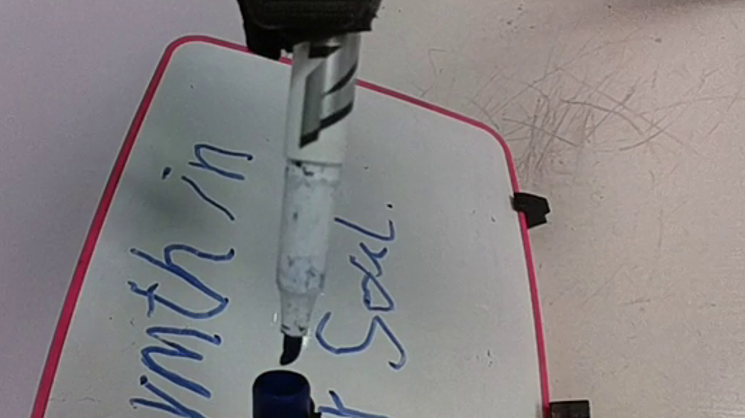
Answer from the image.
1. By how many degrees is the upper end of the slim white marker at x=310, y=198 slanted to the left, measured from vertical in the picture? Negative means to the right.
-6
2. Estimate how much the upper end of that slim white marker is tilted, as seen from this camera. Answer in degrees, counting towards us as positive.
16
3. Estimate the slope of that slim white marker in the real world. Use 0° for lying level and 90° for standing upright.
36°.
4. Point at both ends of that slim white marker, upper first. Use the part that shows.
x=327, y=31 and x=290, y=364
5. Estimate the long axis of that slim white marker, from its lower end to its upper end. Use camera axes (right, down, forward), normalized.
x=0.14, y=-0.96, z=-0.24
